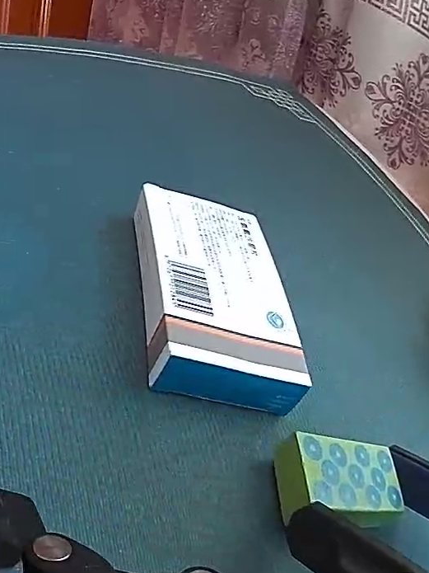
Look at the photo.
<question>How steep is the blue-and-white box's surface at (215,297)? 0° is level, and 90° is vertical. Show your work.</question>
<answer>Normal (right, down, forward): x=0.44, y=-0.69, z=-0.58
Up: x=0.44, y=-0.70, z=-0.57
Result: 1°</answer>
